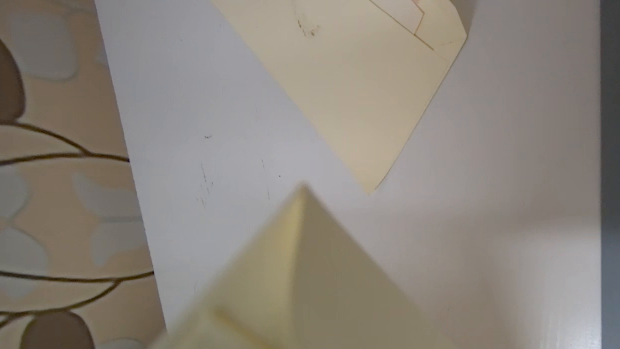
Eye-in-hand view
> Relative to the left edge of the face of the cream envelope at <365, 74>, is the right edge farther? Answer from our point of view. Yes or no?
no
